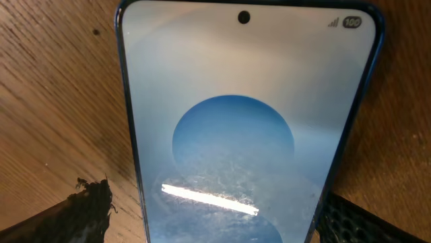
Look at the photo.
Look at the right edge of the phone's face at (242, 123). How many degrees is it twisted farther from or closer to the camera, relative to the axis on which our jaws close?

Closer to the camera by 7°

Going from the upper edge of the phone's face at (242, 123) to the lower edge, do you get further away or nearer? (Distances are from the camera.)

Further away

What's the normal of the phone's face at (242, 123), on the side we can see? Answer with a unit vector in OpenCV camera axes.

(-0.12, 0.39, -0.91)

